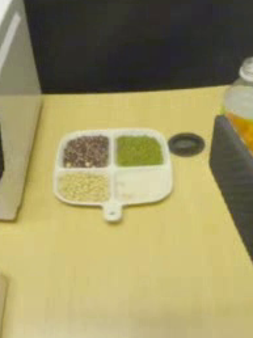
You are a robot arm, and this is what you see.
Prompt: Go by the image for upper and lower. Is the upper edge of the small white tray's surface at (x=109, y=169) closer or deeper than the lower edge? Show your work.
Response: Normal (right, down, forward): x=-0.05, y=-0.64, z=-0.77
Result: Deeper.

